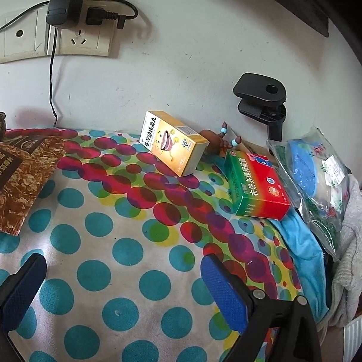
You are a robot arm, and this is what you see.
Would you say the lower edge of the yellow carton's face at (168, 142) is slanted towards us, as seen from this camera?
Nope.
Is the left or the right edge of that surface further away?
The left edge.
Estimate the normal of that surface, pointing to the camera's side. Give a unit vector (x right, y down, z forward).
(-0.63, 0.25, -0.74)
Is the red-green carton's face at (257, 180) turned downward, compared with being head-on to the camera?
Nope.
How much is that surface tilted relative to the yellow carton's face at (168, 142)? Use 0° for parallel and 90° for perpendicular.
78°.
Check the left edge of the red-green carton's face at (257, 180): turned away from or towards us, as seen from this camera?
Towards us.
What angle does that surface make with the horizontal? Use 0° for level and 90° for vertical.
15°.
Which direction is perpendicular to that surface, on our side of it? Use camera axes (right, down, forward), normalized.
(0.10, -0.77, -0.63)
